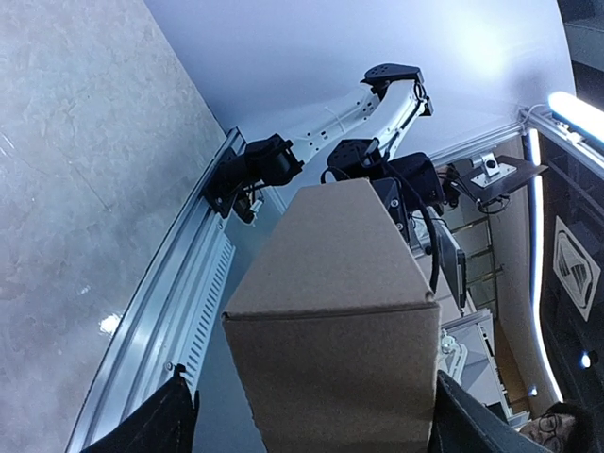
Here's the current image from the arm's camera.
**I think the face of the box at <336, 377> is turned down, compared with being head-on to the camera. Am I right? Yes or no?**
Yes

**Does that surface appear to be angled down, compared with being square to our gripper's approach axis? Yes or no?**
No

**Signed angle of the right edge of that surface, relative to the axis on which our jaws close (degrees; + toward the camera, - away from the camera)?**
4

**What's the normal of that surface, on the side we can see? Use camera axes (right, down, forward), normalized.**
(-0.08, 0.29, -0.95)

